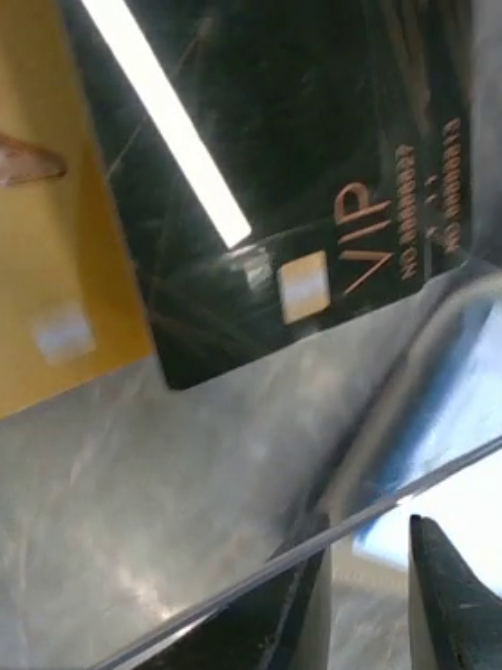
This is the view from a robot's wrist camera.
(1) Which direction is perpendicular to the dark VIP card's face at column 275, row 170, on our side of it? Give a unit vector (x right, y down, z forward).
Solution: (0.43, 0.41, -0.81)
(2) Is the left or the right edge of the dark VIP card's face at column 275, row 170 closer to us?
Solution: left
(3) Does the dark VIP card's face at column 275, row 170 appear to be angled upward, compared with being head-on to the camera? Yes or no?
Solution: no
